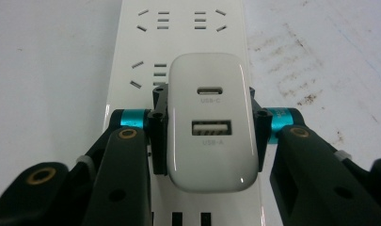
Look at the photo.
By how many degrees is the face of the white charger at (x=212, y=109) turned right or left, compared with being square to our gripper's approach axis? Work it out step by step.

Normal (right, down, forward): [-0.03, -0.39, -0.92]
Fingers: [-0.03, -0.31, 0.95]
Result: 5° left

